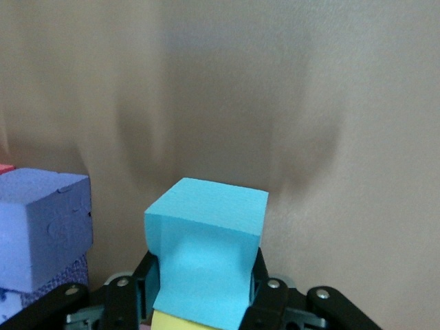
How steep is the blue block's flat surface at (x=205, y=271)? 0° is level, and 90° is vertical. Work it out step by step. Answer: Normal (right, down, forward): x=-0.19, y=0.23, z=-0.96
Up: x=-0.18, y=0.24, z=-0.95
Result: 1°.
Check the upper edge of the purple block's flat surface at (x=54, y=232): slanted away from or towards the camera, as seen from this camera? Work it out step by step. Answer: Normal (right, down, forward): x=0.98, y=0.12, z=-0.15
Result: Towards the camera.
